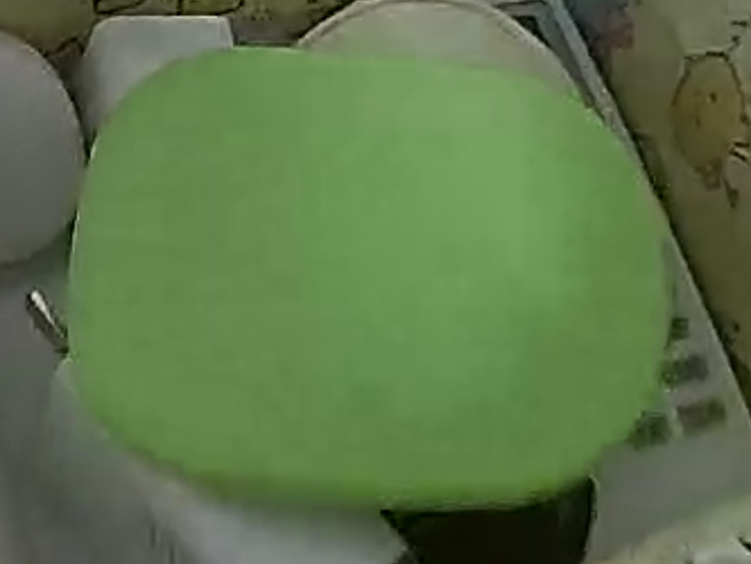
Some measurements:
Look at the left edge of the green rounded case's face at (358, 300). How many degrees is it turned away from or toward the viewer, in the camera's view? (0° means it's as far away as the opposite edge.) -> 7° toward
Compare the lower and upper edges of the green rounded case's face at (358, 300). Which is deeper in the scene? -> upper
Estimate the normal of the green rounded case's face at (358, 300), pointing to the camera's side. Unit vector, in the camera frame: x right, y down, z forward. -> x=0.13, y=-0.39, z=-0.91
